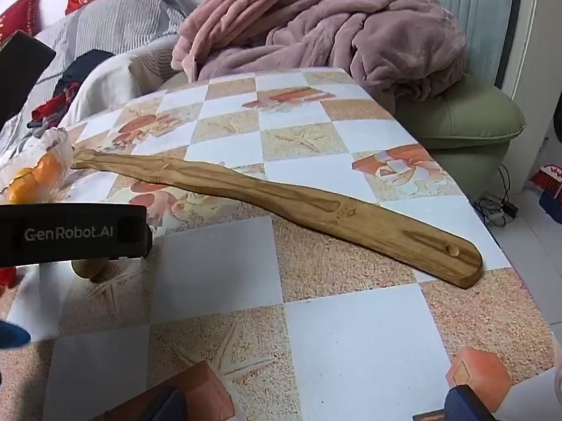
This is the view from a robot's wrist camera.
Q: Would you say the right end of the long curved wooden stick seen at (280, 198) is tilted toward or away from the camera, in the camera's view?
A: Toward the camera.
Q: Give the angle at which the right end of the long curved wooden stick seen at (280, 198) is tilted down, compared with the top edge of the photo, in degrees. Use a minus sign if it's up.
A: 16
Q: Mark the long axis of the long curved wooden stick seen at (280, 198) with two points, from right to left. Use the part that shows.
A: (481, 270) and (72, 156)
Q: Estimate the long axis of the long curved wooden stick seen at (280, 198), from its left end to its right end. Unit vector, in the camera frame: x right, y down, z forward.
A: (0.85, 0.27, -0.45)
